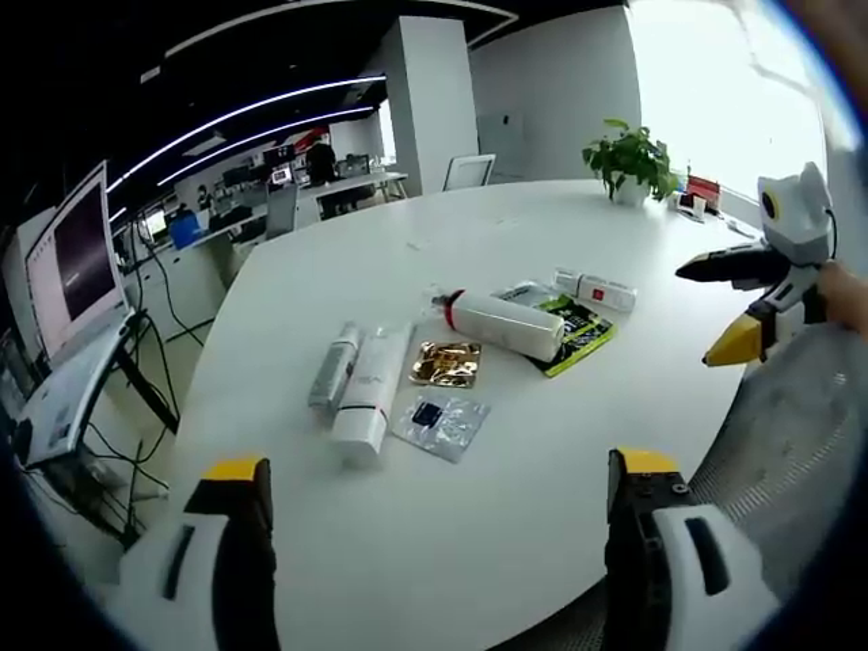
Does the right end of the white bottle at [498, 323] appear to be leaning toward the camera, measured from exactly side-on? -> yes
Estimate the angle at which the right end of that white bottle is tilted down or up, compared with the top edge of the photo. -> 19 degrees down
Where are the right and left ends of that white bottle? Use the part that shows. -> [561, 345] and [434, 301]
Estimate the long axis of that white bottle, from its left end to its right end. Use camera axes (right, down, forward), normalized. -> x=0.80, y=0.31, z=-0.52
